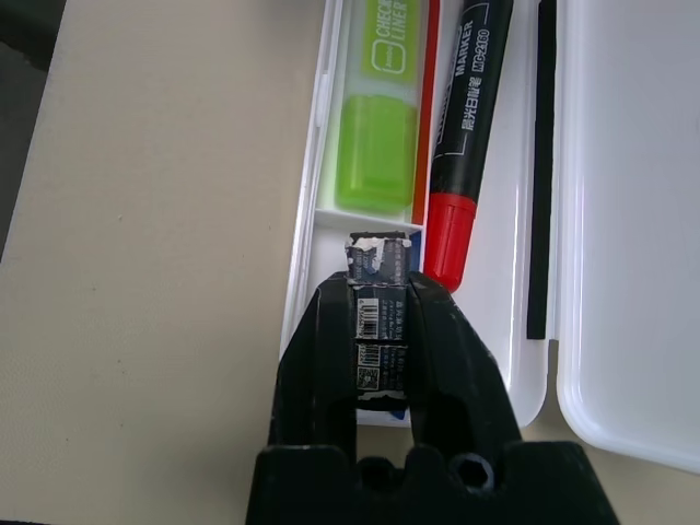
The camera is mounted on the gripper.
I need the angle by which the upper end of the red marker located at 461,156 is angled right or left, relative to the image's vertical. 9 degrees right
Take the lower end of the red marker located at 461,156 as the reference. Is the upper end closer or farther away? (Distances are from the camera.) farther away
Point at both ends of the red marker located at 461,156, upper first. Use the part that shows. 484,0 and 440,289
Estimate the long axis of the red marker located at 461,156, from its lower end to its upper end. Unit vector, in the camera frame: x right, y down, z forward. [0.19, -0.97, 0.16]
